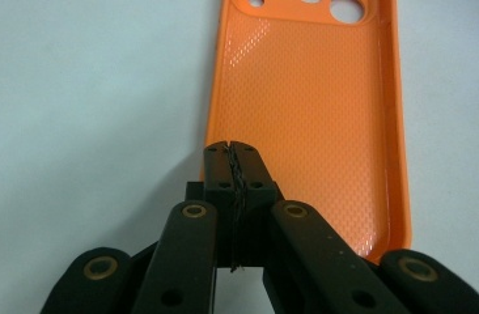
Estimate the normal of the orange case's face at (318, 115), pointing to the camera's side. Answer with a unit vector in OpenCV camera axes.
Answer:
(0.13, -0.28, -0.95)
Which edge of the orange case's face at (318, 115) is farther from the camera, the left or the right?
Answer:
Right.
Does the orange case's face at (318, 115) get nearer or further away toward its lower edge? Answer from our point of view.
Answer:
Nearer.
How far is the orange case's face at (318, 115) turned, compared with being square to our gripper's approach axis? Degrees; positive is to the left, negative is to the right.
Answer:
0
